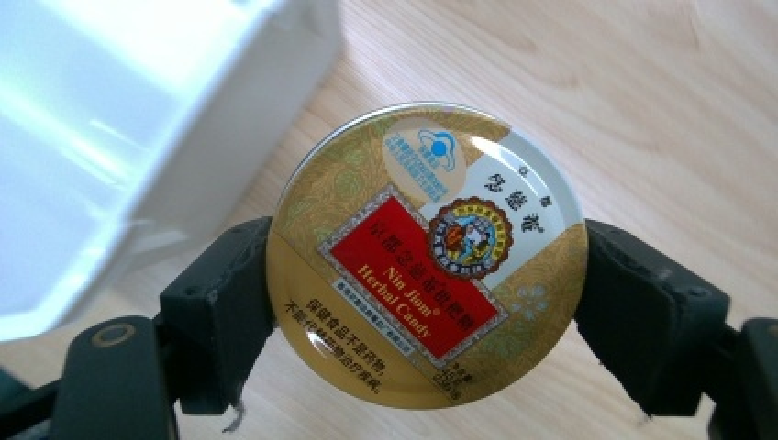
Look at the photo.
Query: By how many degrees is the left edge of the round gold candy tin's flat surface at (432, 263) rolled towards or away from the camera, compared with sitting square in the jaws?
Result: Towards by 1°.
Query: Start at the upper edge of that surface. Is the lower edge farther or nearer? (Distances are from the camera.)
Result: Farther.
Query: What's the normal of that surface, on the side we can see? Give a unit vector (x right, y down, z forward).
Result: [0.02, 0.20, -0.98]
